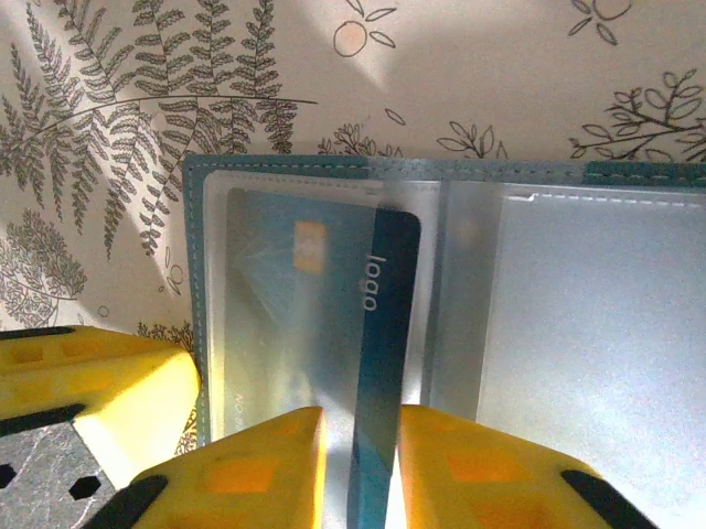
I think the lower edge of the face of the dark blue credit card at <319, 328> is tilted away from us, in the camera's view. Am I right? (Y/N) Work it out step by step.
Normal (right, down, forward): (-0.54, 0.12, -0.83)
Result: Y
